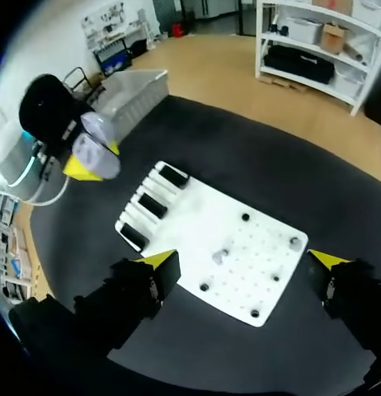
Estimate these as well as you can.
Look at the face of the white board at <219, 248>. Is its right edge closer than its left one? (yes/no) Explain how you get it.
Normal (right, down, forward): x=-0.29, y=-0.38, z=-0.88
Result: yes
